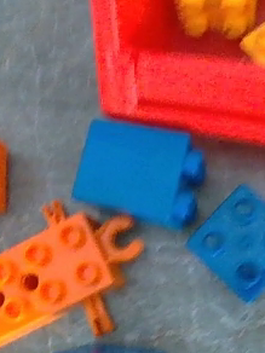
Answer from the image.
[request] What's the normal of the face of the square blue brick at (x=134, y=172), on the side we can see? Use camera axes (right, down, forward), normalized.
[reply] x=-0.24, y=-0.25, z=-0.94
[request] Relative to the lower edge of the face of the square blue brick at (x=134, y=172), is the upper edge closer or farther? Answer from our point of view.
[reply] Farther.
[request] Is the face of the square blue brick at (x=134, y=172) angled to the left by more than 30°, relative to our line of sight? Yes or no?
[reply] No.
